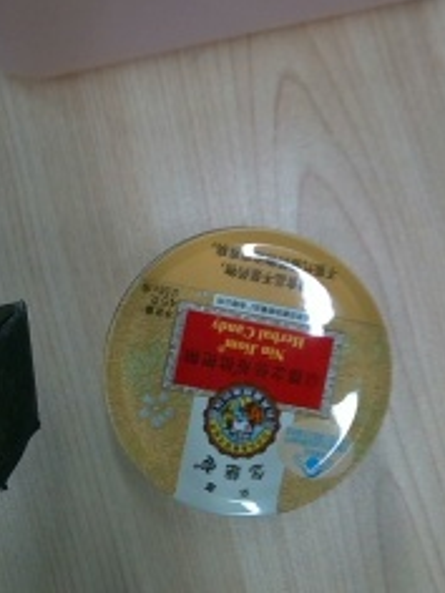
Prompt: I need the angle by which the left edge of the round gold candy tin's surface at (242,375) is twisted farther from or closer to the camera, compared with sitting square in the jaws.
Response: 4° closer

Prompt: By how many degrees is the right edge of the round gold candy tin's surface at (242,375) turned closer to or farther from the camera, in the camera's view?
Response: 6° farther

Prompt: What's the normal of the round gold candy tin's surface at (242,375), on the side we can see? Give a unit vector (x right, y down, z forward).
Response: (0.07, -0.01, -1.00)

